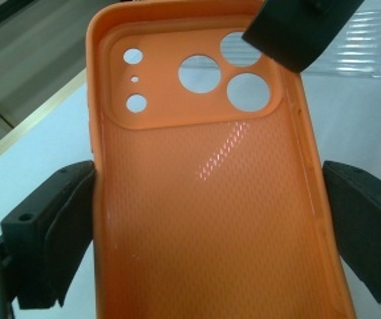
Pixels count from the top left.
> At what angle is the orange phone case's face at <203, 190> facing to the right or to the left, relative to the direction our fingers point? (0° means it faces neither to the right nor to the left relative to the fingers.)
0 degrees
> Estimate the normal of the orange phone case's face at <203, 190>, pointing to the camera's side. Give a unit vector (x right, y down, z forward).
(0.04, -0.23, -0.97)
